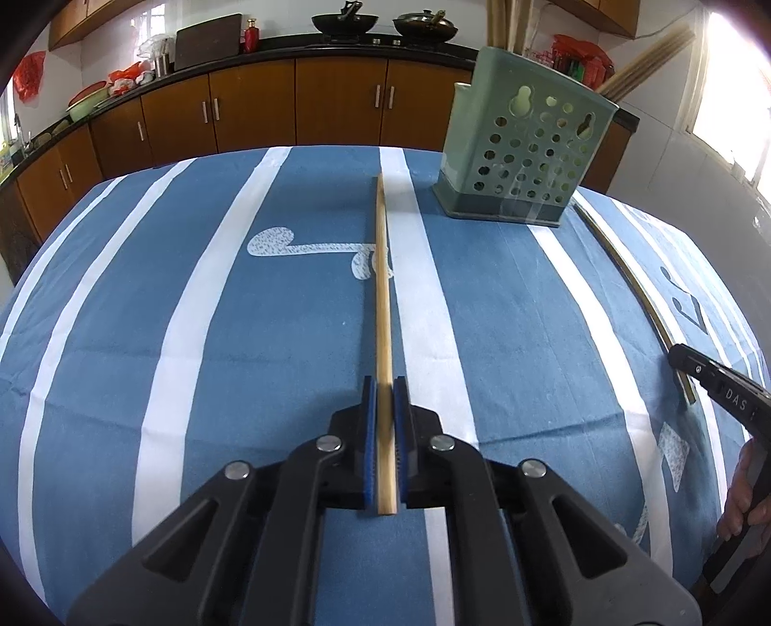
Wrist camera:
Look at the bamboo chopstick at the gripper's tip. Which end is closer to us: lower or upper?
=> Lower
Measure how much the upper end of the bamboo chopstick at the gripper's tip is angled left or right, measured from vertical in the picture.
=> Left by 1 deg
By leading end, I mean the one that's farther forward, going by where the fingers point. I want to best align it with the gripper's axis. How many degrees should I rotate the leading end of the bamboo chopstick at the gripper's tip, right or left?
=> Turn it right by 1 deg
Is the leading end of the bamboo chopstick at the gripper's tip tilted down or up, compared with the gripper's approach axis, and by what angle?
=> Up by 37 deg
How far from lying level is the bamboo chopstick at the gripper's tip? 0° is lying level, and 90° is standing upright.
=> 0 deg
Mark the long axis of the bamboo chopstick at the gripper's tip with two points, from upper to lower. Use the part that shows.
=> (379,174) and (387,514)
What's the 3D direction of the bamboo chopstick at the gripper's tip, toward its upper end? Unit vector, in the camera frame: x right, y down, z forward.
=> (-0.02, -0.78, 0.62)
